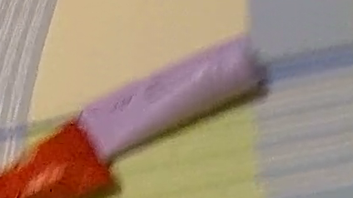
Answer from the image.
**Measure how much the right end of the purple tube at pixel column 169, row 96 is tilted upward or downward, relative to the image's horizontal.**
Up by 25 degrees

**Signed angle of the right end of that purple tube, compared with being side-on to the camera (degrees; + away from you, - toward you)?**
-17

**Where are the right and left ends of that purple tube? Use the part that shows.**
column 257, row 58 and column 85, row 136

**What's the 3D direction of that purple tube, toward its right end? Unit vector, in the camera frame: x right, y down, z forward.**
(0.89, -0.37, -0.28)

